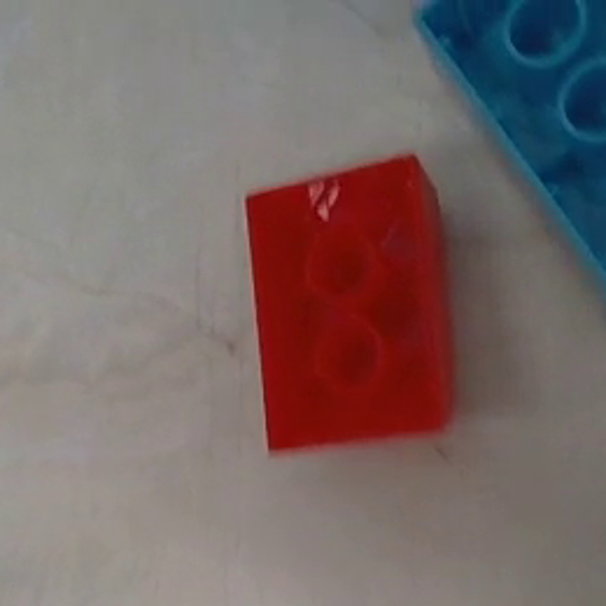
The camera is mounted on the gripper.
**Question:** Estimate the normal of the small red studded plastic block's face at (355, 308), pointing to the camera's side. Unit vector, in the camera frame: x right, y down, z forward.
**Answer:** x=-0.30, y=-0.19, z=-0.93

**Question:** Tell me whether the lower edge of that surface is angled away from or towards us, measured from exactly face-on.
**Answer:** towards

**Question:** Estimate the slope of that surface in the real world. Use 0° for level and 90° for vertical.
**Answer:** 3 degrees

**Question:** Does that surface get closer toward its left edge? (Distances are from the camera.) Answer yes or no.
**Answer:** no

